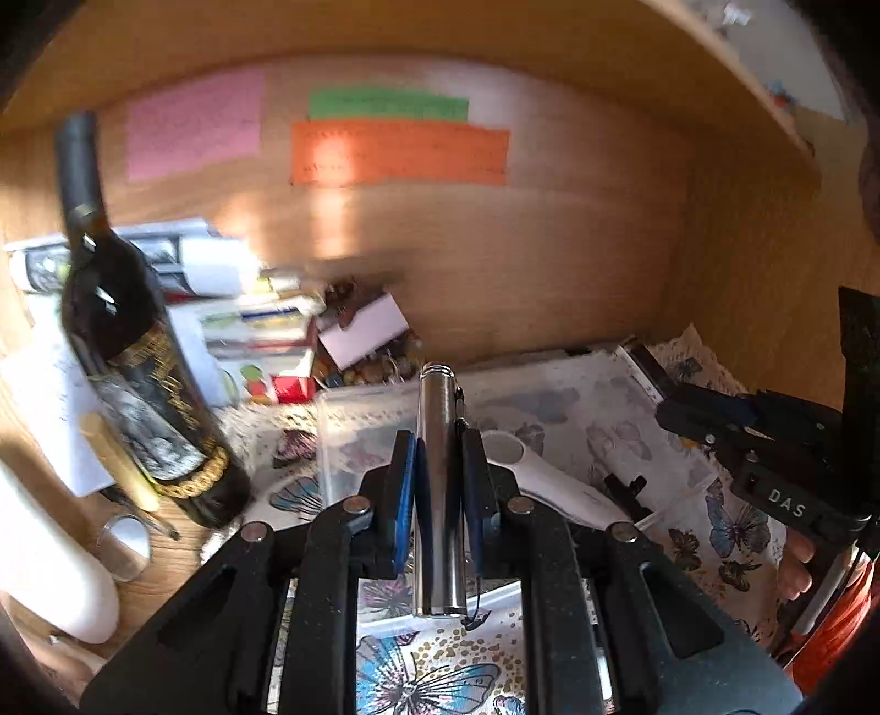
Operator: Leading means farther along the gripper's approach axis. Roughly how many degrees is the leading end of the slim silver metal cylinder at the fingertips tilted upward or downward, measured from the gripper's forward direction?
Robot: upward by 23 degrees
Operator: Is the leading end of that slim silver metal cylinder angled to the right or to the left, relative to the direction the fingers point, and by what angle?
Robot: to the left by 1 degree
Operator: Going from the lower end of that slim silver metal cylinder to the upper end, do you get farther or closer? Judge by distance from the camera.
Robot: farther
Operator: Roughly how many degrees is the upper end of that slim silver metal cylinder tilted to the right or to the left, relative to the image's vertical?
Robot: to the left by 1 degree
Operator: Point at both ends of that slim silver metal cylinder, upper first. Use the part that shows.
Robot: column 436, row 363 and column 442, row 616
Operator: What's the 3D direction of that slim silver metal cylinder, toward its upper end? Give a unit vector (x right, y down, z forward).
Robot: x=-0.02, y=-0.62, z=0.78
